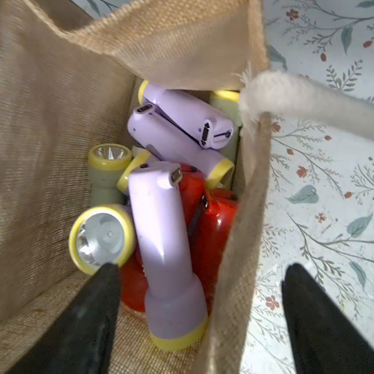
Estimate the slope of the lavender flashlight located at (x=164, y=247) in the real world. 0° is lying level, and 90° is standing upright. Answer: 12 deg
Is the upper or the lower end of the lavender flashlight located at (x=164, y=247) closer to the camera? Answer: upper
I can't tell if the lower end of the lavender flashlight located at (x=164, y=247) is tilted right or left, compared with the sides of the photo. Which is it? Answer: right
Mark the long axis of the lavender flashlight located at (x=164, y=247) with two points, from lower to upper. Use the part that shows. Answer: (x=180, y=349) and (x=150, y=163)
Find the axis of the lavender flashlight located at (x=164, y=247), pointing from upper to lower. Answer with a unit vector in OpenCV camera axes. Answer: (0.18, 0.96, 0.22)
